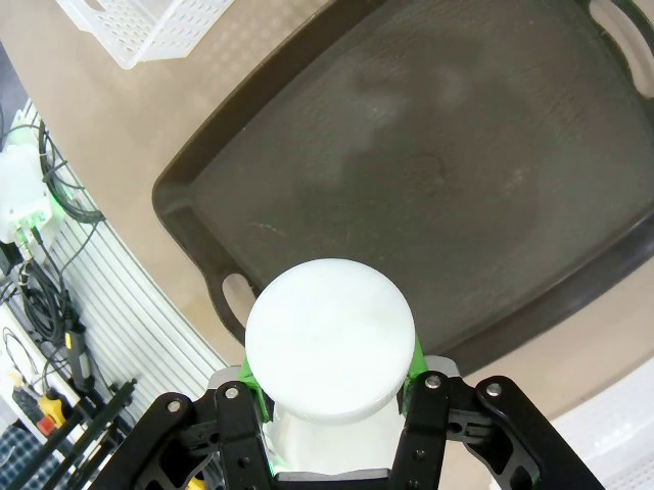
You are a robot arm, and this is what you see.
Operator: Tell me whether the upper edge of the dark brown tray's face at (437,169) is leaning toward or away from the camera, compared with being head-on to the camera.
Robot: Toward the camera
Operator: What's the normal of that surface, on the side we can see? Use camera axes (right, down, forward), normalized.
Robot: (-0.23, 0.36, -0.90)
